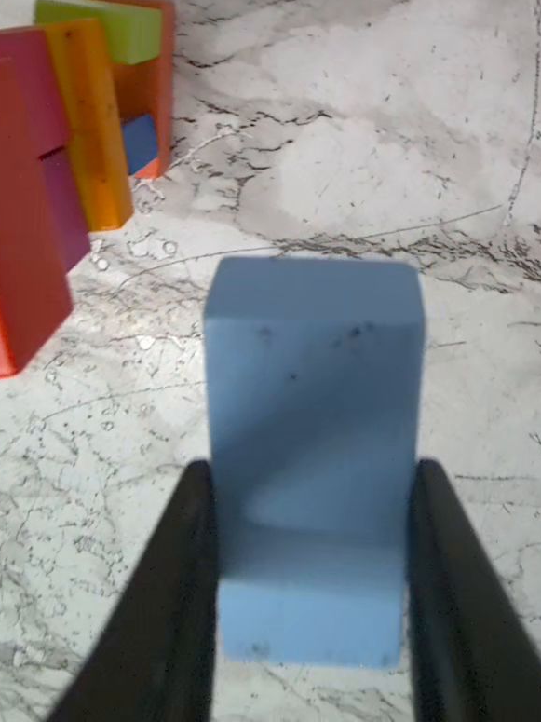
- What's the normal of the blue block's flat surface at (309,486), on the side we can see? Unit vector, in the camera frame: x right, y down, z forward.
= x=-0.11, y=0.57, z=-0.81
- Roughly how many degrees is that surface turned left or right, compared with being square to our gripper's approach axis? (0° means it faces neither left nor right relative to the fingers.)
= Left by 3 degrees
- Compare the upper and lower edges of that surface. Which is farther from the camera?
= The lower edge
